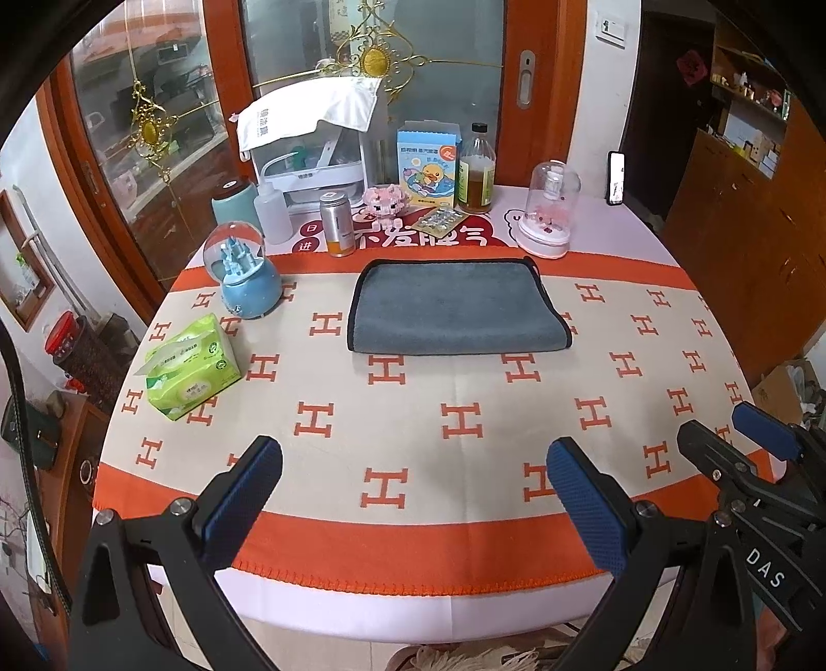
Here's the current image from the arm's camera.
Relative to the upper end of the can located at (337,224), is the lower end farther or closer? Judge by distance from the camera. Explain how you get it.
Ends: lower (343,256); upper (332,191)
Axis, upper to lower (right, down, forward): (0.04, 0.72, 0.70)
Result: farther
